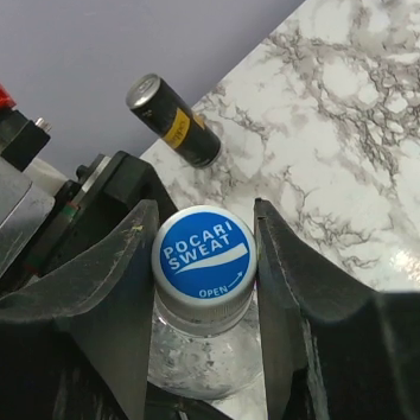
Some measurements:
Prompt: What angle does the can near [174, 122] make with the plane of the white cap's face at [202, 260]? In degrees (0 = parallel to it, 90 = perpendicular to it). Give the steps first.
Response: Ends: upper [136, 82]; lower [212, 162]
Axis, lower to upper (right, down, forward): x=-0.53, y=-0.49, z=-0.69
Other normal: x=-0.01, y=-0.36, z=-0.93
Result: 56 degrees.

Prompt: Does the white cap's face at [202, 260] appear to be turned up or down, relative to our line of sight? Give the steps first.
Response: Normal (right, down, forward): x=-0.01, y=-0.36, z=-0.93
Result: Up.

